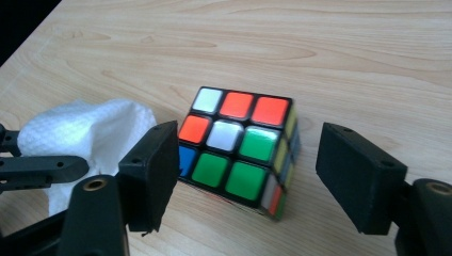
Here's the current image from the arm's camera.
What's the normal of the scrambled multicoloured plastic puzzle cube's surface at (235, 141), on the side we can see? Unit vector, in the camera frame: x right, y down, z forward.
x=-0.32, y=-0.40, z=-0.86
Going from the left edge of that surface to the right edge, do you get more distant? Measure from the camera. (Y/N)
N
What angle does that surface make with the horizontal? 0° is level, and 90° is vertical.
3°
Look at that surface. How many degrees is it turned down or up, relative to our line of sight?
up by 21°
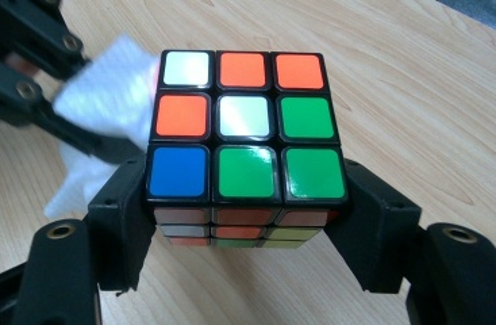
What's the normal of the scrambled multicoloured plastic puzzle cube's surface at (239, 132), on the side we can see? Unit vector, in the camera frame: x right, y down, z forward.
x=0.11, y=-0.44, z=-0.89
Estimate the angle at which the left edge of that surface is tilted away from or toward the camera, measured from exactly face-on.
toward by 6°
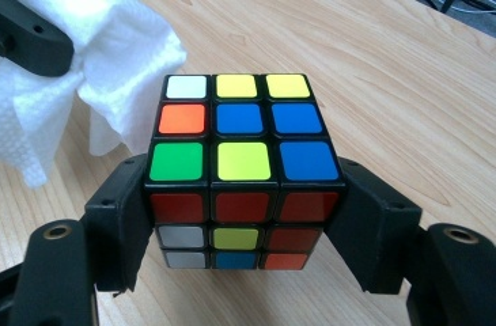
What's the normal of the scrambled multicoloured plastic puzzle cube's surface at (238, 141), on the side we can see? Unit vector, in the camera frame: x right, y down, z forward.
x=0.08, y=-0.64, z=-0.77
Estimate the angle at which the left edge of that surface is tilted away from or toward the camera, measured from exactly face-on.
toward by 4°
